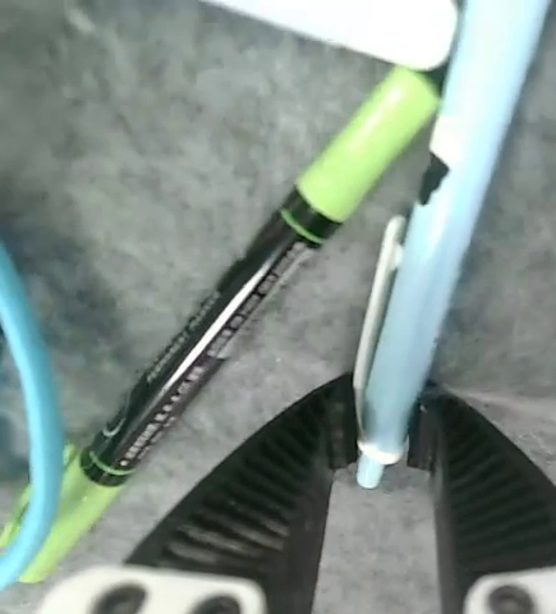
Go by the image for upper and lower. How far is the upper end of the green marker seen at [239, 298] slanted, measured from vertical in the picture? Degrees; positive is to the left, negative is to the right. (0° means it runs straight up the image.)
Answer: -39
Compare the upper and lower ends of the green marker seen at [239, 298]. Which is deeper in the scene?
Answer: The lower end.
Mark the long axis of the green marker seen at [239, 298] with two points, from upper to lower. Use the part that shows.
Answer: [428, 64] and [15, 577]
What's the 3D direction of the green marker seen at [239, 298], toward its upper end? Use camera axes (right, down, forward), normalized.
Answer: x=0.57, y=-0.69, z=-0.45
